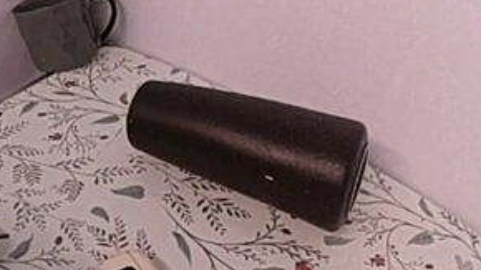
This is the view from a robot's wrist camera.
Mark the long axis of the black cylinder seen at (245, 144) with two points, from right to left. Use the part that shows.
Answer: (359, 187) and (129, 108)
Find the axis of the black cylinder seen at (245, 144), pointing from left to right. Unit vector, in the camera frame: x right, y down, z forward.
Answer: (0.89, 0.27, -0.36)
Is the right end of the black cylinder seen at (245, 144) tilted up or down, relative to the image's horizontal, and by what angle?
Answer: 19° down
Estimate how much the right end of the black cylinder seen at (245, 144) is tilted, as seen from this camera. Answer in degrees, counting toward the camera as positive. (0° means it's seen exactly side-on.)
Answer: 21
